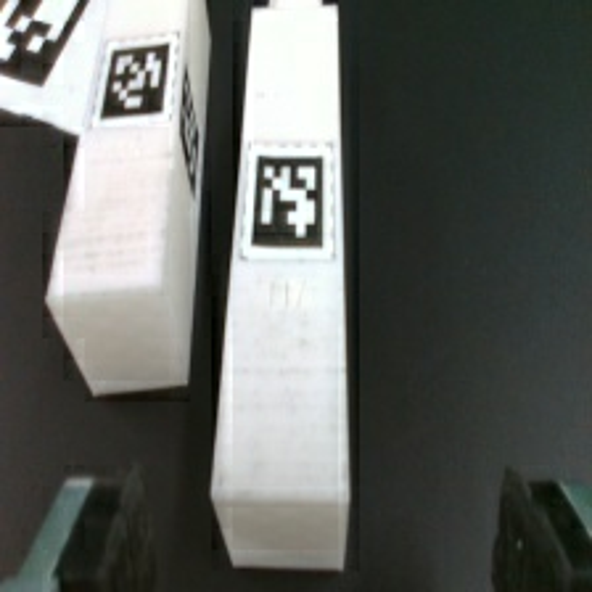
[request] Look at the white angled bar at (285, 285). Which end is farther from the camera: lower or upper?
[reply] the upper end
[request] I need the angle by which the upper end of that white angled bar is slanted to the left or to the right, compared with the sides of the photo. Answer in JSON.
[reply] {"direction": "right", "degrees": 2}
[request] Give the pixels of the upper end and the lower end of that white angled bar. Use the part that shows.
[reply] (293, 0) and (276, 569)
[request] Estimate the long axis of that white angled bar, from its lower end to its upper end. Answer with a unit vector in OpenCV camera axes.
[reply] [0.03, -0.81, 0.59]
